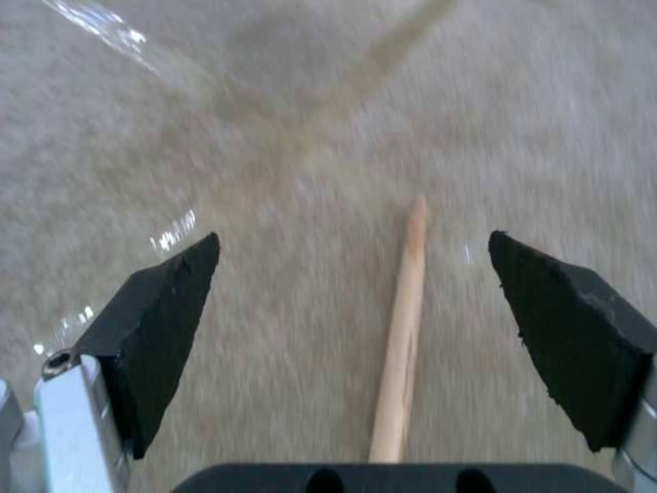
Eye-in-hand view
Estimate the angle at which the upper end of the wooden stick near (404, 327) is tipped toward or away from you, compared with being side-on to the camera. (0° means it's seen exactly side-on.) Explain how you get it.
Ends: upper (420, 195); lower (387, 468)
Axis, lower to upper (right, down, forward): [0.28, -0.68, 0.67]
Result: 40 degrees away
